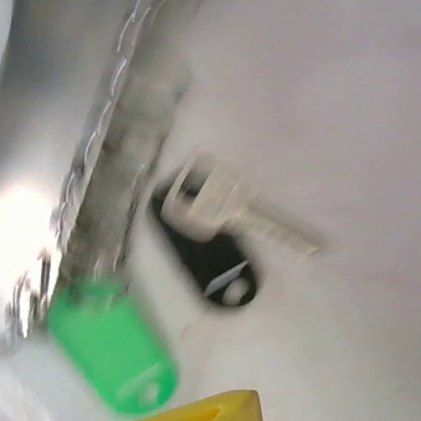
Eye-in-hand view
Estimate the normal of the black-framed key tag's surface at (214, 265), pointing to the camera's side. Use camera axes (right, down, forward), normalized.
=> (-0.01, -0.04, -1.00)
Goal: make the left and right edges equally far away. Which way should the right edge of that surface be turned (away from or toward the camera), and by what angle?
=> 0 degrees
